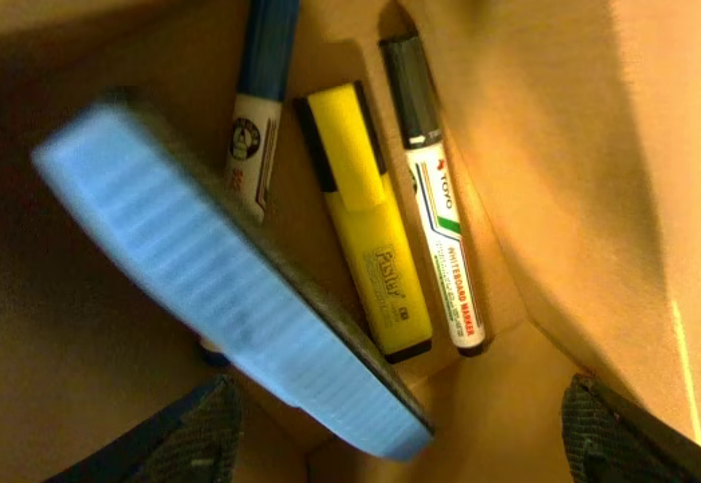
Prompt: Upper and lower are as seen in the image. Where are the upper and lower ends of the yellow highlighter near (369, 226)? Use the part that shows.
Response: (327, 90) and (410, 357)

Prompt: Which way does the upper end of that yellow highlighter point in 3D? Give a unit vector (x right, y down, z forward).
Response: (-0.30, -0.87, -0.39)

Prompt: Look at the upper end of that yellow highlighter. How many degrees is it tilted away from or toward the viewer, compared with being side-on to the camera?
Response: 24° toward

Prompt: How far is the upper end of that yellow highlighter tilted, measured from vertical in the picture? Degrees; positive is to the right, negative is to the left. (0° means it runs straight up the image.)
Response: -17

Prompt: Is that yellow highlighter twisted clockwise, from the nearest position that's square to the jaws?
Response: No

